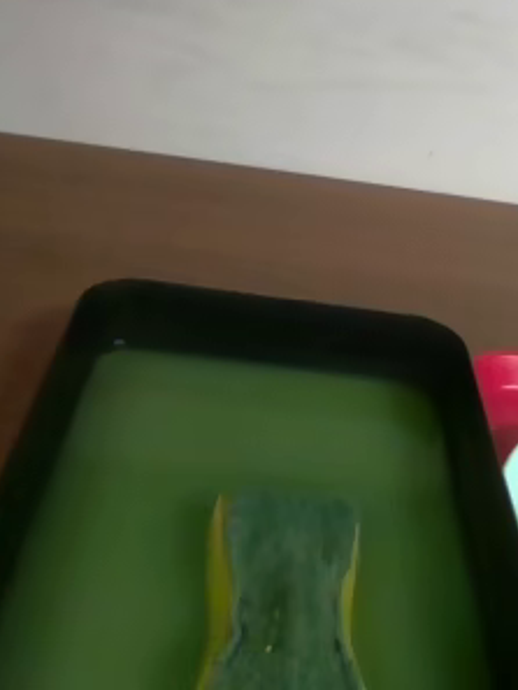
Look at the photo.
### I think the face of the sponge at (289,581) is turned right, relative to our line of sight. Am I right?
yep

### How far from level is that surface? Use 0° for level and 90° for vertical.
2°

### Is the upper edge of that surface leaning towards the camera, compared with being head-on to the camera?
nope

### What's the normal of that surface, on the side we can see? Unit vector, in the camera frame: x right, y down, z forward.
(0.15, -0.79, -0.60)

